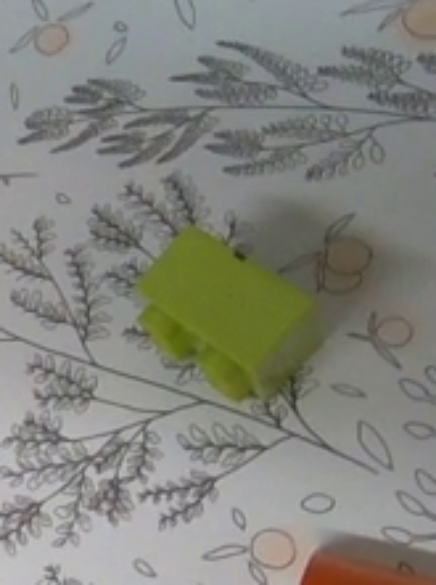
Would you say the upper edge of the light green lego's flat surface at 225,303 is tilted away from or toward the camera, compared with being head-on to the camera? away from the camera
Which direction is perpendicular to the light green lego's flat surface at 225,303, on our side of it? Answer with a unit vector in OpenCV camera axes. [-0.14, -0.29, -0.95]
